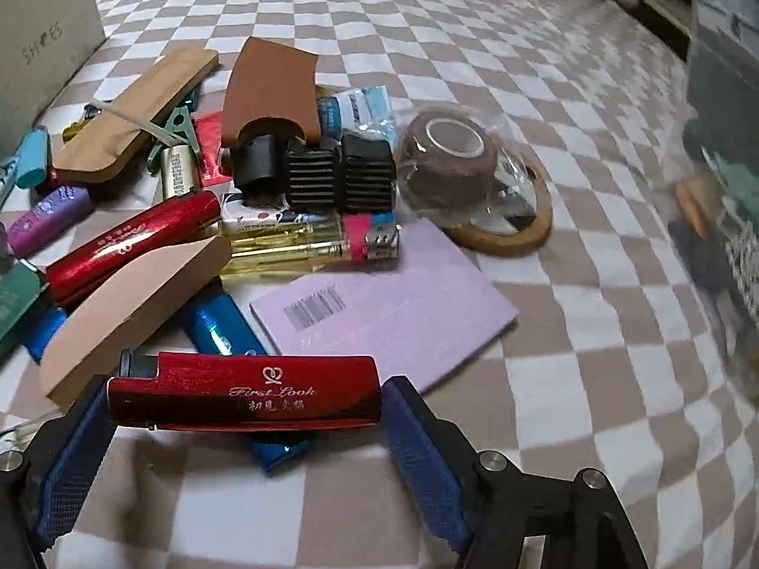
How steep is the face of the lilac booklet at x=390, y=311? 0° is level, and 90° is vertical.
1°
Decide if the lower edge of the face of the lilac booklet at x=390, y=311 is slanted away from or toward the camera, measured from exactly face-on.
toward
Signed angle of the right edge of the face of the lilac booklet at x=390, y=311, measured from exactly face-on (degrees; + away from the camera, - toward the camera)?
14
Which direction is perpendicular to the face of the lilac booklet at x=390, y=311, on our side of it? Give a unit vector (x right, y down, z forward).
x=0.18, y=-0.56, z=-0.81
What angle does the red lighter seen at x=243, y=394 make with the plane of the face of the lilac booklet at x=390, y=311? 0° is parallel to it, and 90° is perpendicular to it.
10°
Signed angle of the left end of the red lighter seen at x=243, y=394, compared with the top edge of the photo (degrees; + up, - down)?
0
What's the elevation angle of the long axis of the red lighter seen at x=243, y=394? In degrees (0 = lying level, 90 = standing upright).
10°
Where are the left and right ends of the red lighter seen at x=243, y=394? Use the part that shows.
x=107, y=388 and x=379, y=390
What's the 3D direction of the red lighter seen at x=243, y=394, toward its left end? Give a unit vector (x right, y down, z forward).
x=-0.92, y=-0.02, z=-0.39
